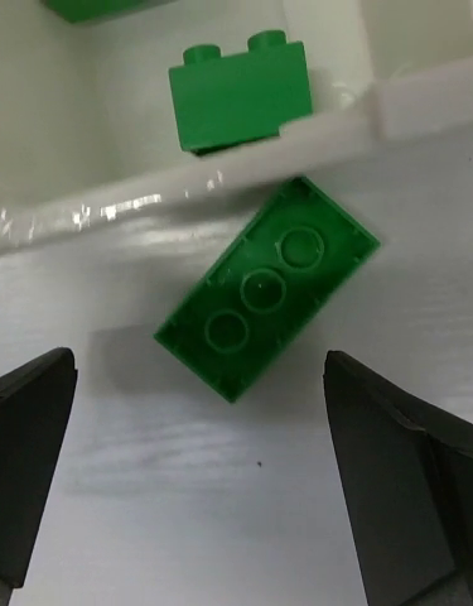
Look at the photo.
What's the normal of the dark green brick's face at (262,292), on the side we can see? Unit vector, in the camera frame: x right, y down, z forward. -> (-0.05, 0.14, -0.99)
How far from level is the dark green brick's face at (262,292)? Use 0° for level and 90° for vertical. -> 2°
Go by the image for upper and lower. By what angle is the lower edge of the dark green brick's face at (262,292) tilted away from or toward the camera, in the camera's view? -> 7° away from the camera
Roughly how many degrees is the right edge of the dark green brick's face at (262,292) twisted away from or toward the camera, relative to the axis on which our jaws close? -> 4° toward the camera
